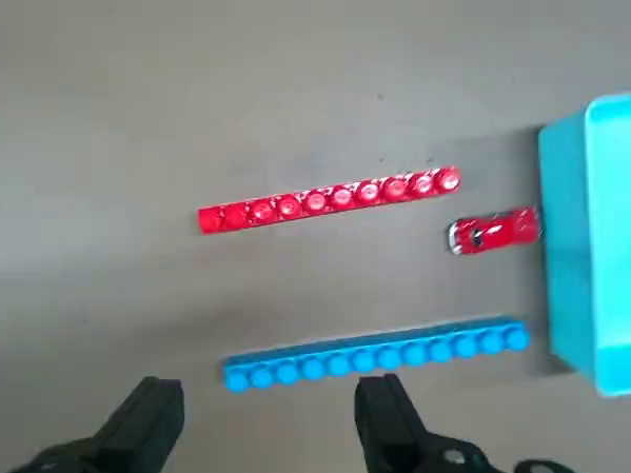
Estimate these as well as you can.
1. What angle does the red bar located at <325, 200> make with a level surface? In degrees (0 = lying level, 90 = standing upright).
0°
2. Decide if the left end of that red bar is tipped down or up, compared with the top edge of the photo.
down
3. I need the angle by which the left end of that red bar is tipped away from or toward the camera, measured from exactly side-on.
4° toward
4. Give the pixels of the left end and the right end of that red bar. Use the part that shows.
<198, 224> and <459, 176>
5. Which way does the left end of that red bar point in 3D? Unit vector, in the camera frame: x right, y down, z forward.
(-0.98, 0.18, -0.03)
